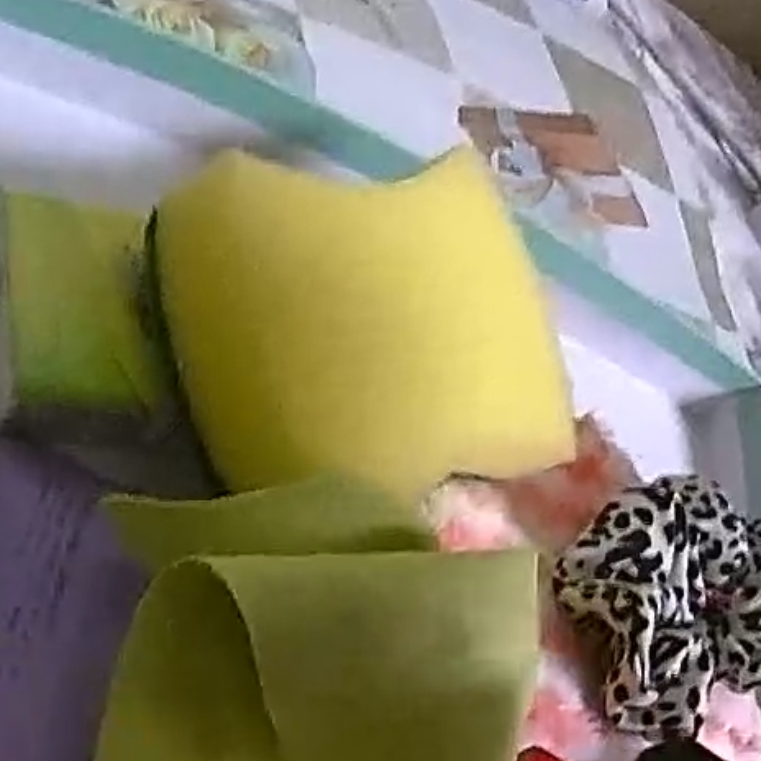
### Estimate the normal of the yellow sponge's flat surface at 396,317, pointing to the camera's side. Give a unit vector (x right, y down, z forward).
x=0.71, y=-0.31, z=-0.64

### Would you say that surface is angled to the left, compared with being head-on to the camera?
No.

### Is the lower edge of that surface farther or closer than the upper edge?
Closer.

